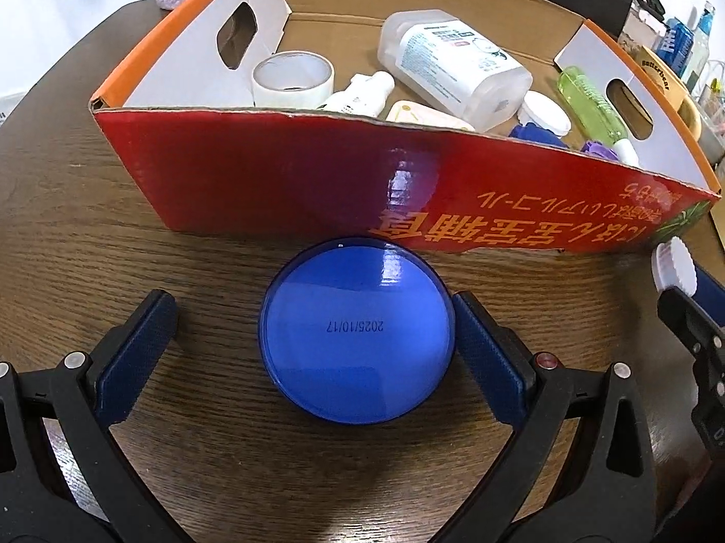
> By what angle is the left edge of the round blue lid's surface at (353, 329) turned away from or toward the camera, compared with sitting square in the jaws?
away by 2 deg
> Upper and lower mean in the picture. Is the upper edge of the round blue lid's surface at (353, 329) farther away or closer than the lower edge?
farther away
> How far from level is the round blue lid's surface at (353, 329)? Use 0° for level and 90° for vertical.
2 deg
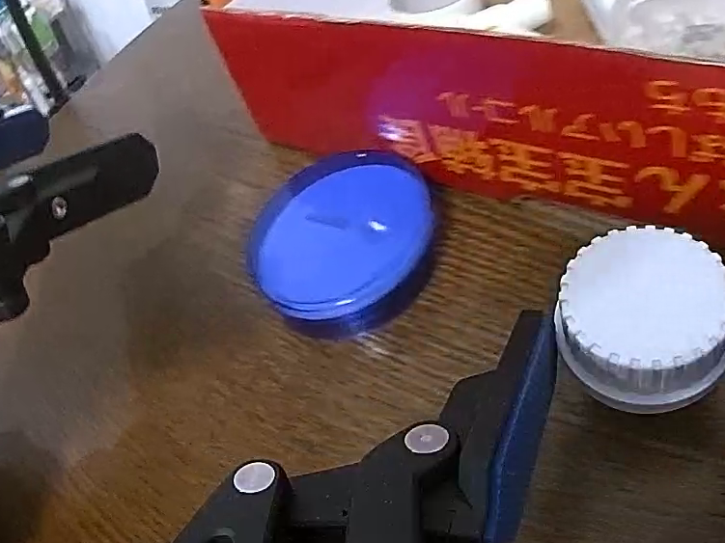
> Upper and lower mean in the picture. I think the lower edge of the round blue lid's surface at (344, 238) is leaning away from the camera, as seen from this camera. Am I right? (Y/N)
N
